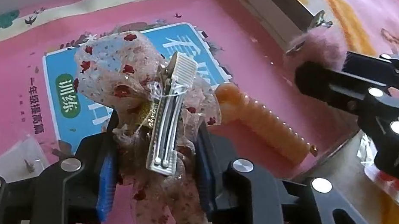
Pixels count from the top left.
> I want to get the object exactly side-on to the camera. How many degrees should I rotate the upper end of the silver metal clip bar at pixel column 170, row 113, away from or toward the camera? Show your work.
Ends: upper column 185, row 53; lower column 155, row 173
Axis, lower to upper (right, down, forward): (0.16, -0.89, 0.42)
Result: Turn it toward the camera by 24°
